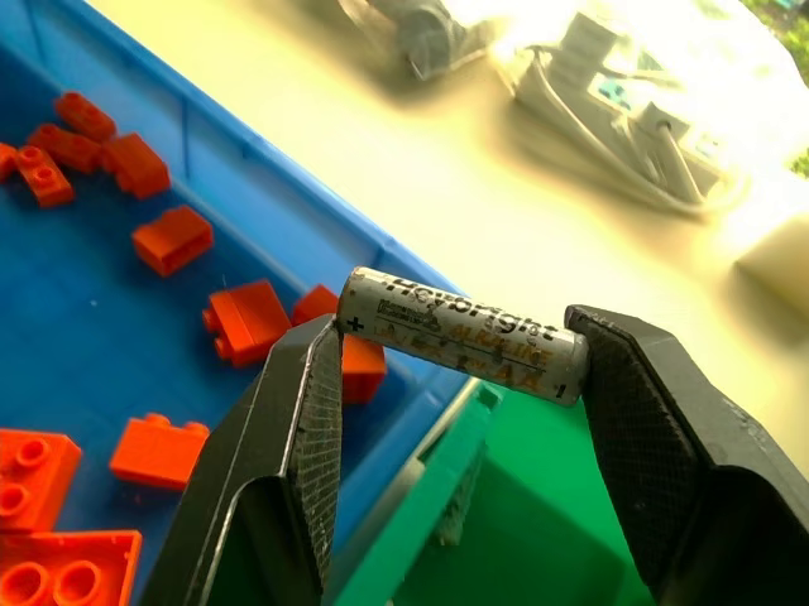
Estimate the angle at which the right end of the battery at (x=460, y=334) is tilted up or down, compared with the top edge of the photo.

19 degrees down.

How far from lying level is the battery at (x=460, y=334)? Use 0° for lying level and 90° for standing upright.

15 degrees.

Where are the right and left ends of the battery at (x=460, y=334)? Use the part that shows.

(x=585, y=377) and (x=342, y=293)

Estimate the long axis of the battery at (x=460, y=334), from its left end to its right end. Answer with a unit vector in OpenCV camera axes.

(0.92, 0.31, -0.22)

